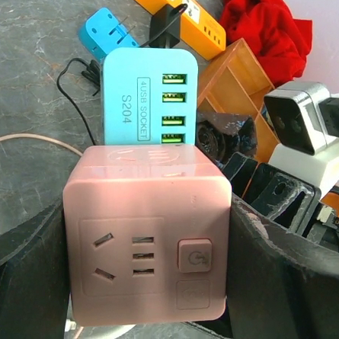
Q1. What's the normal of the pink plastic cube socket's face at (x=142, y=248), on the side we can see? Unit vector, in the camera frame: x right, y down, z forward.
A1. (0.09, 0.25, -0.96)

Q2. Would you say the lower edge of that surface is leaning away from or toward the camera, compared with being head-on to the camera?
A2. Away from the camera

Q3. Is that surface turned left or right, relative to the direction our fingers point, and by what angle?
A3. 3 degrees right

